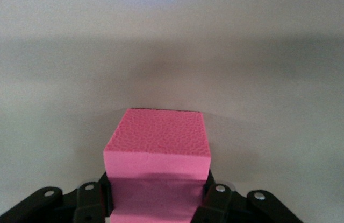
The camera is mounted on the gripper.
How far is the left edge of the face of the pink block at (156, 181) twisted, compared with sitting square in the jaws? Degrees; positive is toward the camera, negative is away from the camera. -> -1
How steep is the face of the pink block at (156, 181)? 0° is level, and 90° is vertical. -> 4 degrees.
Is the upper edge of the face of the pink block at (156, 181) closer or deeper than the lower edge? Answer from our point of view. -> Closer.
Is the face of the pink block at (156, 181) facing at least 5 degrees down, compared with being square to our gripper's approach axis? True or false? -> True.
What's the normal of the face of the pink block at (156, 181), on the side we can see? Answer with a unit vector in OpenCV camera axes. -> x=-0.02, y=0.43, z=-0.90
